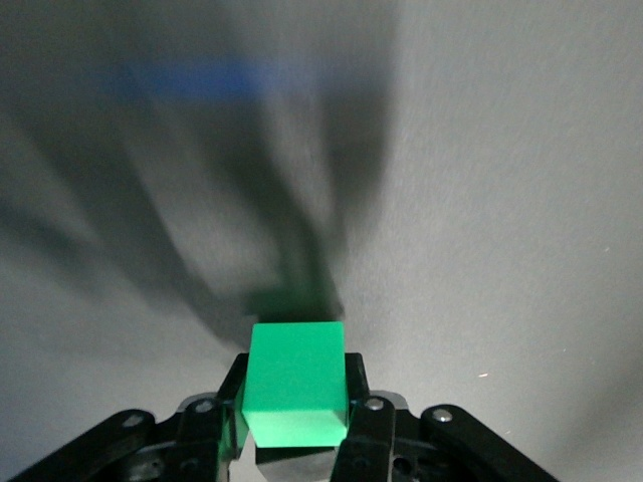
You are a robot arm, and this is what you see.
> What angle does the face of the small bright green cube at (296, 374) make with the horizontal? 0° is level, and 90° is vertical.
89 degrees
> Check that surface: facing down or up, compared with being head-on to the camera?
up
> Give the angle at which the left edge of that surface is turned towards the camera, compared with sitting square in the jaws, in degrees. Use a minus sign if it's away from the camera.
2
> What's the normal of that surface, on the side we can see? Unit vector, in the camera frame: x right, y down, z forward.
x=0.01, y=-0.74, z=-0.67
